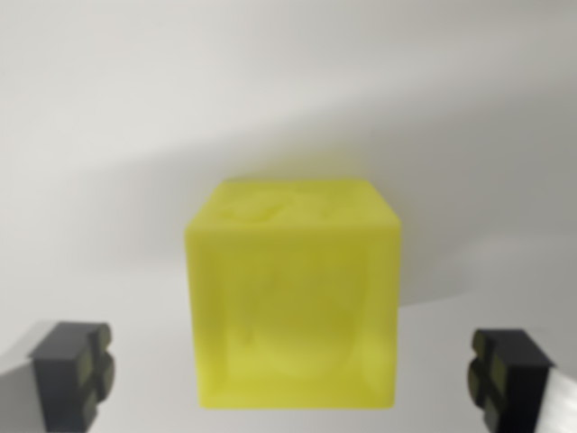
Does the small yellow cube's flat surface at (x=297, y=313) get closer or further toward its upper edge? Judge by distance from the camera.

Closer.

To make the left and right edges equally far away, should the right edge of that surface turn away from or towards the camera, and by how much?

Turn it away from the camera by 1 deg.

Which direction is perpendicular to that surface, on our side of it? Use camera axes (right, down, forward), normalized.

x=-0.04, y=0.28, z=-0.96

